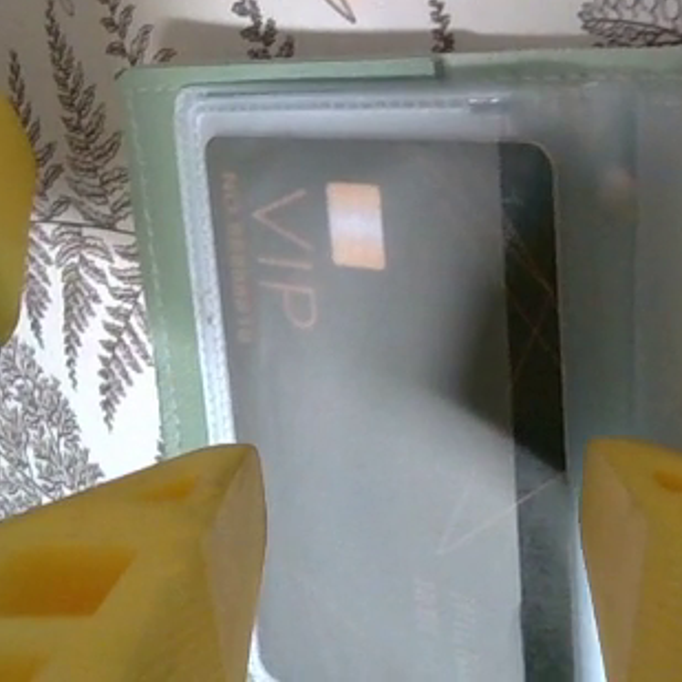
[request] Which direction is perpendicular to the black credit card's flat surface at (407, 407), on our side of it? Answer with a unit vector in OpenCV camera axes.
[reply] [-0.65, 0.33, -0.69]
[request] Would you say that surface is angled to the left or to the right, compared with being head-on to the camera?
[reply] Left
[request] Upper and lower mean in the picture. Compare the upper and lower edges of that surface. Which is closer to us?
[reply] Upper
